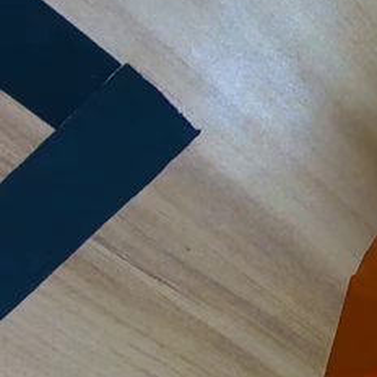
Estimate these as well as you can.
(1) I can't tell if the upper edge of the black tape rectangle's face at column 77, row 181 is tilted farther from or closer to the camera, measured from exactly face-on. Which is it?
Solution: closer
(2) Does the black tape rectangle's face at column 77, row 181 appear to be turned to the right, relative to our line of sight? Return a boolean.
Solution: false
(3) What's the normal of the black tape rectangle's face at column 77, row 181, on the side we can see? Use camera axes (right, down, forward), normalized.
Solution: x=-0.23, y=0.38, z=-0.90
